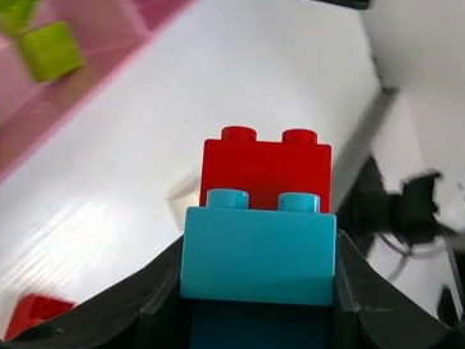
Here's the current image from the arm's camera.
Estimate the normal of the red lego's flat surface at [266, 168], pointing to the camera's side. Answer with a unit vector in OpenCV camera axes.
x=-0.05, y=-0.25, z=-0.97
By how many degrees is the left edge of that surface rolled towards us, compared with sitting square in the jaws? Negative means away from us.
2
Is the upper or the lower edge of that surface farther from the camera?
upper
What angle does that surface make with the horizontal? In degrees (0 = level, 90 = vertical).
54 degrees
